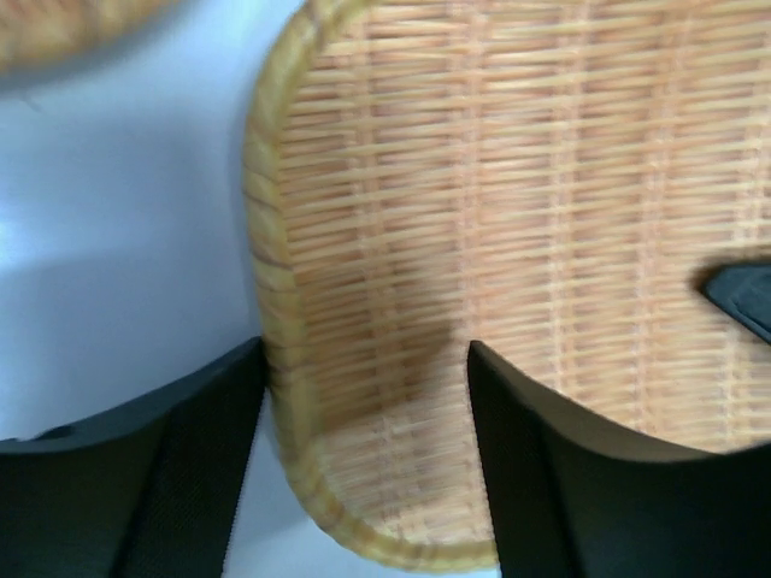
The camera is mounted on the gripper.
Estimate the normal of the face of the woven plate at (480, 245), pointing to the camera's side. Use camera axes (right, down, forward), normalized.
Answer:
(0.22, 0.27, -0.94)
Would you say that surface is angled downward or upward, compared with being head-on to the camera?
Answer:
down
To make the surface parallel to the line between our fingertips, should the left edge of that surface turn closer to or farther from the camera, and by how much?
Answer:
turn it farther from the camera by 13 deg
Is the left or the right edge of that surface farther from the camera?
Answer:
right
